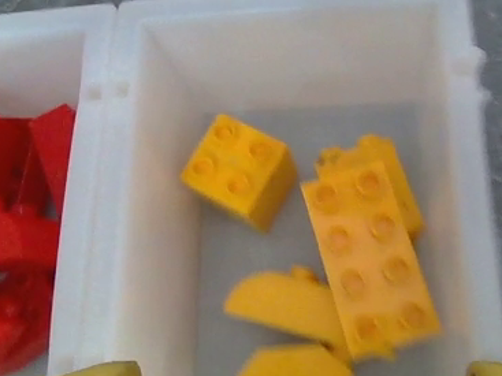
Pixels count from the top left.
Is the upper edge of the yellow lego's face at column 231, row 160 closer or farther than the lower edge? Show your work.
Normal (right, down, forward): x=-0.20, y=-0.25, z=-0.95
Result: farther
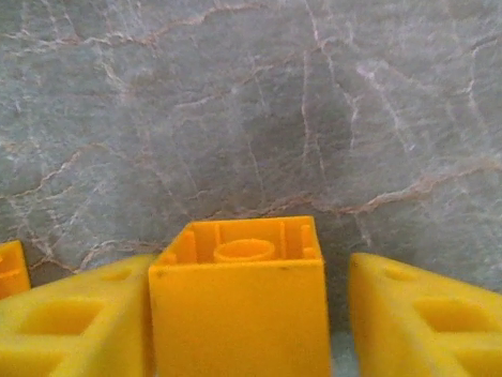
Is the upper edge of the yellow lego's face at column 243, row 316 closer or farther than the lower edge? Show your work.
Normal (right, down, forward): x=-0.09, y=0.17, z=-0.98
Result: closer
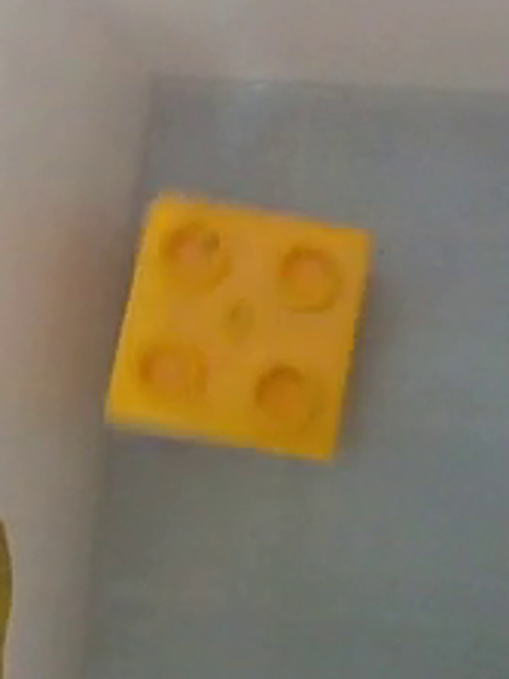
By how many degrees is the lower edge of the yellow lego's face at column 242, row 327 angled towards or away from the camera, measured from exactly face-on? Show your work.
Normal (right, down, forward): x=-0.02, y=-0.12, z=-0.99
Result: 7° towards
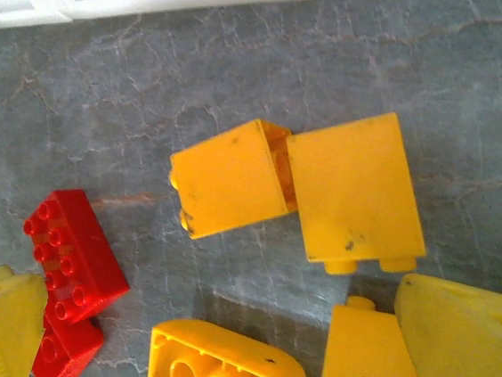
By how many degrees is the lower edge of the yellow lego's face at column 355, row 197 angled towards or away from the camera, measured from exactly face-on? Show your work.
Normal (right, down, forward): x=-0.40, y=0.04, z=-0.91
Result: 4° away
